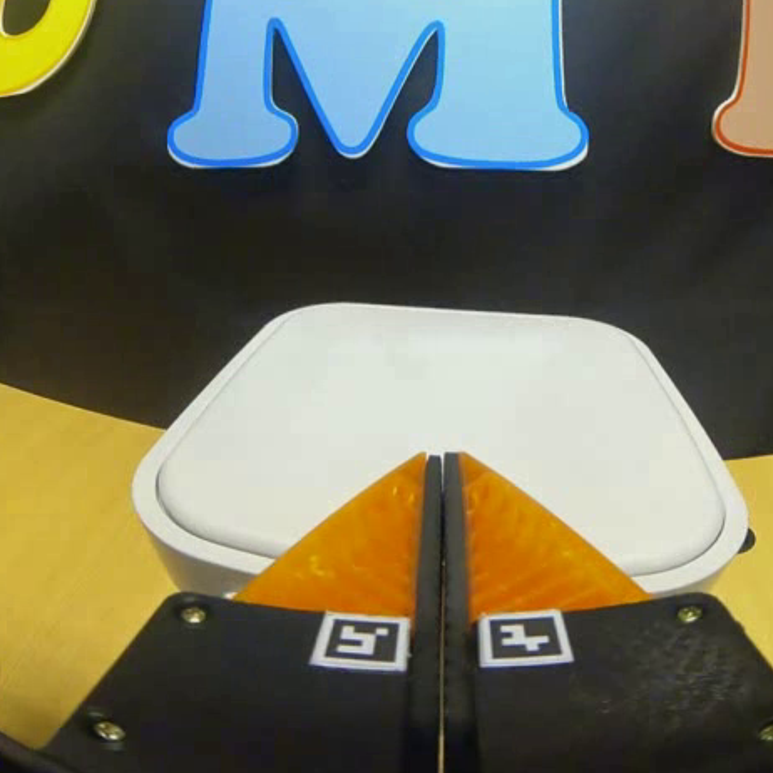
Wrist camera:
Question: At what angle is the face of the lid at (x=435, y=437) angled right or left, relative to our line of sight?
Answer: 4° right

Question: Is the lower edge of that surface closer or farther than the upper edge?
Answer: closer

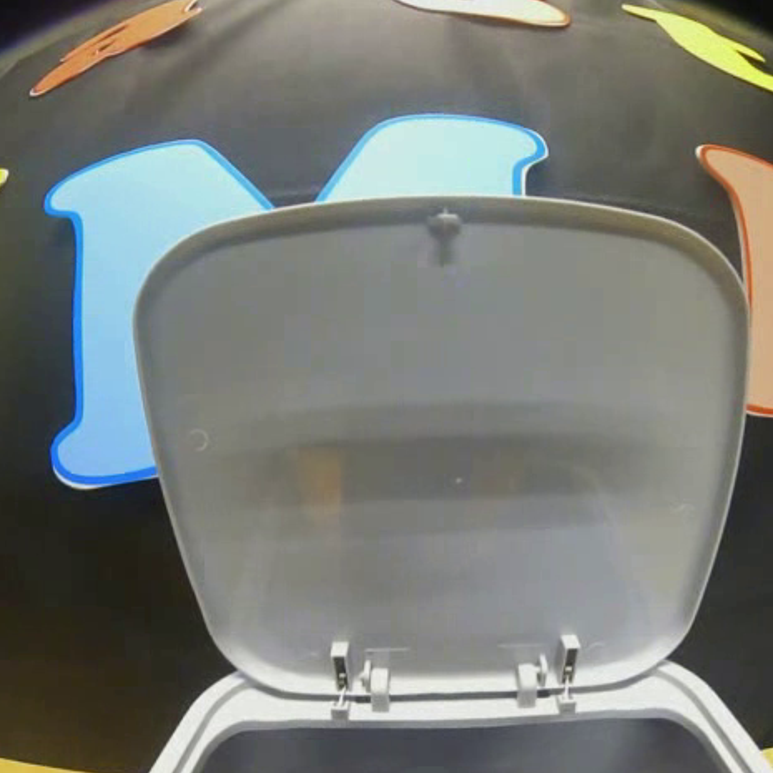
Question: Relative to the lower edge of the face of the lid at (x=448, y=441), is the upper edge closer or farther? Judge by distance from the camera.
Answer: closer

